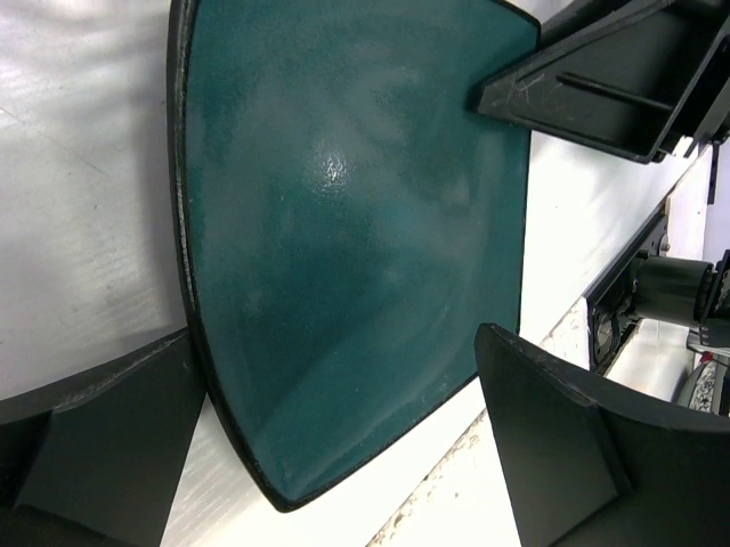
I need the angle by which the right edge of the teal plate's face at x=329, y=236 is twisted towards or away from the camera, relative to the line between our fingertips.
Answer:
42 degrees away.
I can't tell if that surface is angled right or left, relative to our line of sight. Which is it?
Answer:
Right.
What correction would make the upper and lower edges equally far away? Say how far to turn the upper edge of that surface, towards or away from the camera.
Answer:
Turn it 9 degrees away from the camera.
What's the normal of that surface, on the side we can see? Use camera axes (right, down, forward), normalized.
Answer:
x=0.68, y=0.18, z=-0.71
